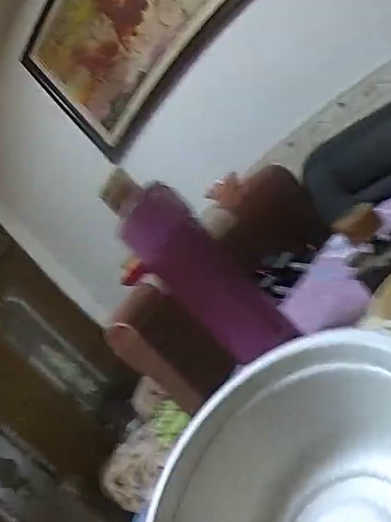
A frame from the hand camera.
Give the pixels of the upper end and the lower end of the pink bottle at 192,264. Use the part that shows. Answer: 117,169 and 271,359
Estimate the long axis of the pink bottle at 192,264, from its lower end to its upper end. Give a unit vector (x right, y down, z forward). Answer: [-0.64, -0.76, -0.09]
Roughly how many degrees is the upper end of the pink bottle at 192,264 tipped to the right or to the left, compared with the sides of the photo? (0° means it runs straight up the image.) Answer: left by 39°
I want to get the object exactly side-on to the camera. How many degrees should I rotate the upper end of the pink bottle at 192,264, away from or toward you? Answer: turn it away from me by 6°
